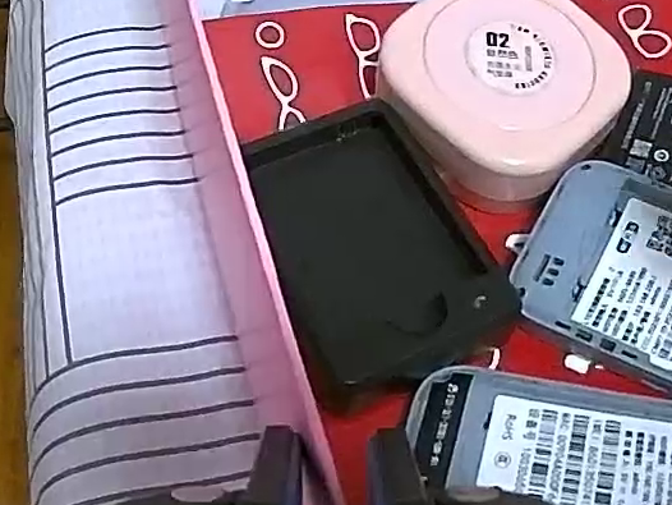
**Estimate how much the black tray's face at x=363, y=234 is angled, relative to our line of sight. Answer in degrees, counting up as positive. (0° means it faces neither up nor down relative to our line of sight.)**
35

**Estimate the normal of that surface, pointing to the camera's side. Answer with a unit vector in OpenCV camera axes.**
[0.03, -0.56, -0.83]

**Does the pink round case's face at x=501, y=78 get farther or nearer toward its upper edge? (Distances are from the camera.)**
farther

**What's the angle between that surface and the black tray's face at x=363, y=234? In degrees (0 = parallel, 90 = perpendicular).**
9 degrees

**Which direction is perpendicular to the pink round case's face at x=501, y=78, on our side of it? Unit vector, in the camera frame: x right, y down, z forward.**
[0.03, -0.42, -0.91]

